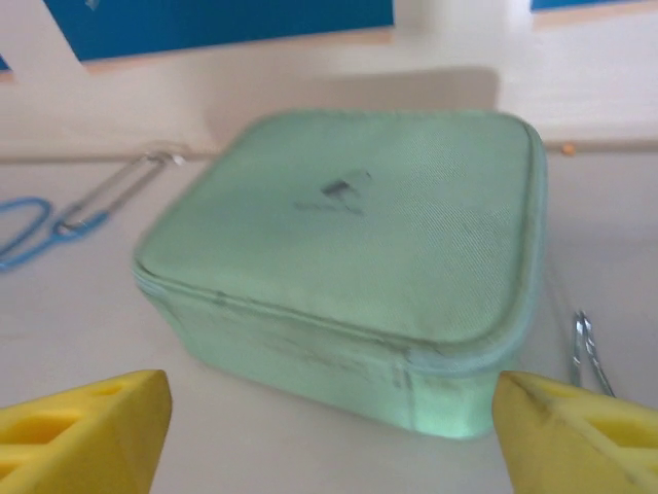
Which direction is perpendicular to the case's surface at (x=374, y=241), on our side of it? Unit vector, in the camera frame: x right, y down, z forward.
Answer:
[-0.20, -0.69, -0.69]
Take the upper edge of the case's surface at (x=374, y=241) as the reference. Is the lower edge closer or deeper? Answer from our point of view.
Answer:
closer
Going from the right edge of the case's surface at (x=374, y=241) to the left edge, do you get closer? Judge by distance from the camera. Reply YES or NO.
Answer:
NO
